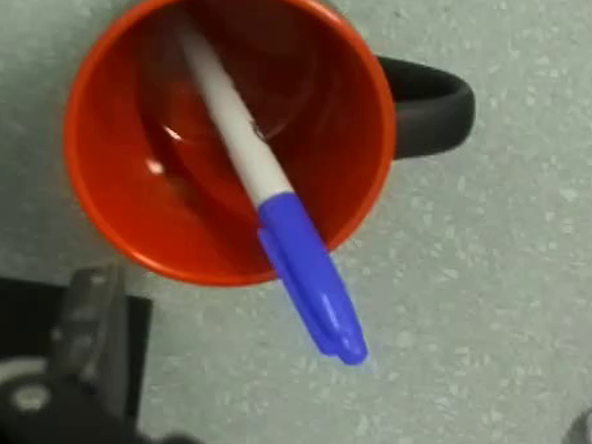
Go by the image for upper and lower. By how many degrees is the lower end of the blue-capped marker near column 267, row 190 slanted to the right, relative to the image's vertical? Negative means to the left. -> 26
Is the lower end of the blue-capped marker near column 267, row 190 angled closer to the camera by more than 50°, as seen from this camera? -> no
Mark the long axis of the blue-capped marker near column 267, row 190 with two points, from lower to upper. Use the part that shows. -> column 353, row 366 and column 183, row 17
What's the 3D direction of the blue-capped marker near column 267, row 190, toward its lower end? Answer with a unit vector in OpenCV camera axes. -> [0.38, 0.77, -0.51]
